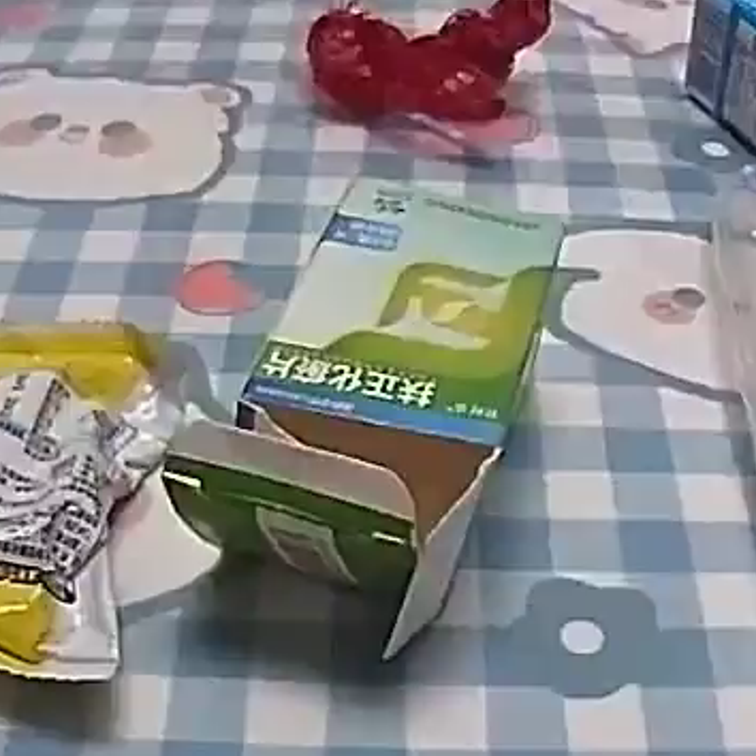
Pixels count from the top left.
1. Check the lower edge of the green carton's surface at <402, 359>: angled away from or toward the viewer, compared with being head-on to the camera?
Toward
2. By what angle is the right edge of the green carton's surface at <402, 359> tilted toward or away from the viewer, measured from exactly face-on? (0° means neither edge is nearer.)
Away by 4 deg
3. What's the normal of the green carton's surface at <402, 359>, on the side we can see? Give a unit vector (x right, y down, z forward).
x=0.03, y=-0.73, z=-0.68
